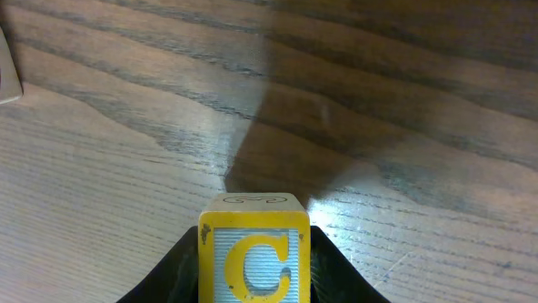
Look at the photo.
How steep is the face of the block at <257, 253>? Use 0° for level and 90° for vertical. 31°
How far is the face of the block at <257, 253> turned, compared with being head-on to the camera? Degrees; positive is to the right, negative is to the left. 1
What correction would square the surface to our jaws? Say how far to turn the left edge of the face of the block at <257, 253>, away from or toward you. 0°
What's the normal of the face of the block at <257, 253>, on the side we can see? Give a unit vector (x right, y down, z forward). x=0.06, y=-0.02, z=-1.00
